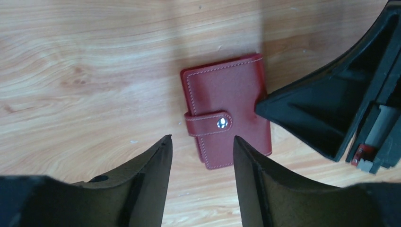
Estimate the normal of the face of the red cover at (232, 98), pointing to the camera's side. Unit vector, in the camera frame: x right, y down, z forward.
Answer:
[0.10, 0.32, -0.94]
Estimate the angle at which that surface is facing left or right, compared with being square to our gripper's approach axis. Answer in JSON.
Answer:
{"direction": "right", "degrees": 7}
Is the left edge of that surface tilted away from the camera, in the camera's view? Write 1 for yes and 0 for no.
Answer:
0
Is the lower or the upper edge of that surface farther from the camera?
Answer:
The lower edge.
